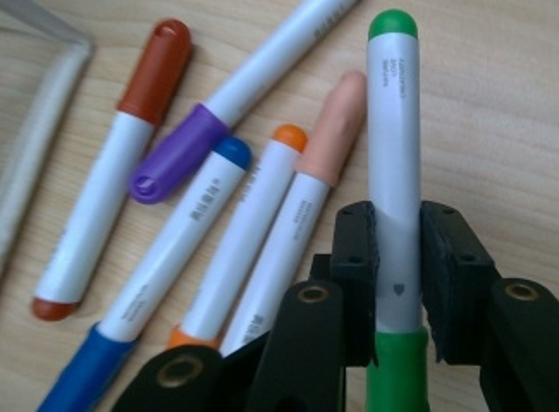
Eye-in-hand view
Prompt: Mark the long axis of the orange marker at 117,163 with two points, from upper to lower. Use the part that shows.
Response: 180,22 and 47,319

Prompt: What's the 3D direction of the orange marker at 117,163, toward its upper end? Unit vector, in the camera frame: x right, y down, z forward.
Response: x=0.36, y=-0.93, z=0.03

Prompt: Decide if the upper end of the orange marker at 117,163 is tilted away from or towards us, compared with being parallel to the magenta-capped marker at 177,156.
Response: Away from us

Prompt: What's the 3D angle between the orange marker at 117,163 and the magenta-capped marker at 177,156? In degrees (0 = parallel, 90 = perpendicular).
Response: 24°

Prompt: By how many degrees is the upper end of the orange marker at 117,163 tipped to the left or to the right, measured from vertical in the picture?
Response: 24° to the right

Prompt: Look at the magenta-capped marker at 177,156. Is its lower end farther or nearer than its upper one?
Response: Farther

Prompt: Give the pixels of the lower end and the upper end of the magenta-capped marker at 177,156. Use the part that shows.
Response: 136,200 and 215,116

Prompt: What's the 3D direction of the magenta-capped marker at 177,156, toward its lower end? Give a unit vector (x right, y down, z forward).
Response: x=-0.67, y=0.73, z=0.13

